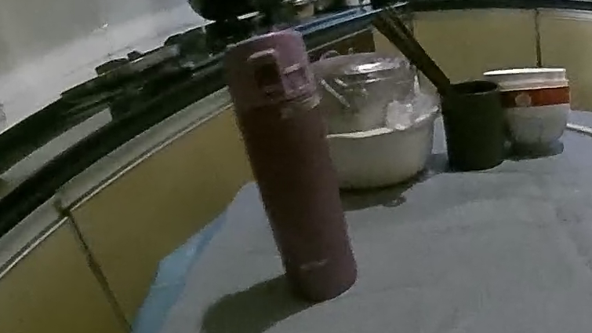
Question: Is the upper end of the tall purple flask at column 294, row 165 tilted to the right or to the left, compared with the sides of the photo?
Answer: Left

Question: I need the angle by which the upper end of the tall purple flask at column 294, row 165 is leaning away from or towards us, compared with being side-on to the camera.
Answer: Towards by 23°

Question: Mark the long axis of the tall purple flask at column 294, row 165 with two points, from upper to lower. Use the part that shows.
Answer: column 258, row 35 and column 332, row 297

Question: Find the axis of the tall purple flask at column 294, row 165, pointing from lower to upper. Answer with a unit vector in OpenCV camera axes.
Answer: (-0.25, -0.90, -0.36)

